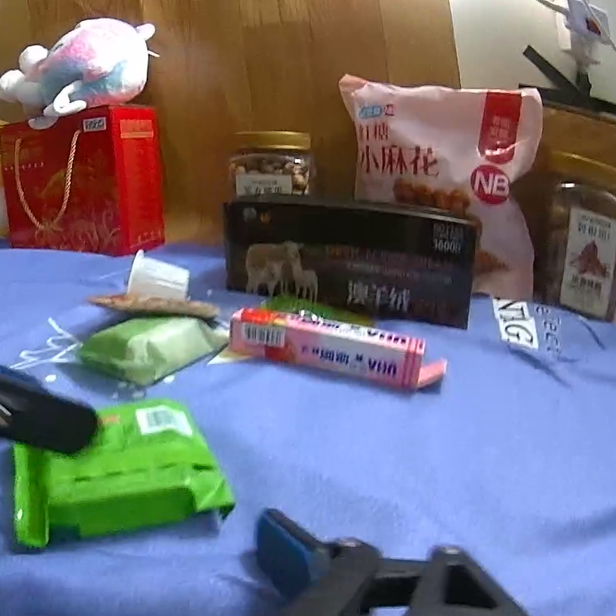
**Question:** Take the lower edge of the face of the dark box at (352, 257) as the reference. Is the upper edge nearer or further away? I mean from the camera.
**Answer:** Nearer.

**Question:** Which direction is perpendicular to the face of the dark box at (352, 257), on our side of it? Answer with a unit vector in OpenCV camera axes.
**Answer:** (-0.16, 0.25, -0.95)

